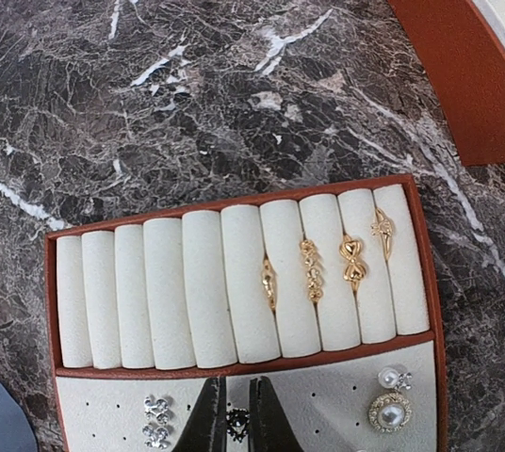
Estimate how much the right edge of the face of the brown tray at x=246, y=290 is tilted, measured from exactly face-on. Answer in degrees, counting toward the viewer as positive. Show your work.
Normal (right, down, forward): x=-0.10, y=-0.22, z=-0.97
Result: 7
